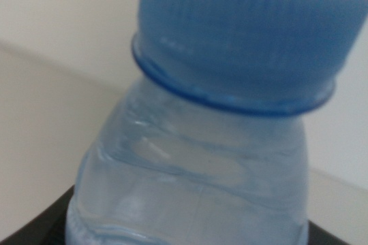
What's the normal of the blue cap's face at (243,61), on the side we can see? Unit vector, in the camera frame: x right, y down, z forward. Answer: [-0.46, 0.58, -0.67]
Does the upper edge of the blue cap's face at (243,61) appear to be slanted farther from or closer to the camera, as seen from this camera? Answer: closer
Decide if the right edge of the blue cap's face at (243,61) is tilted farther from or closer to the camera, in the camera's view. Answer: closer
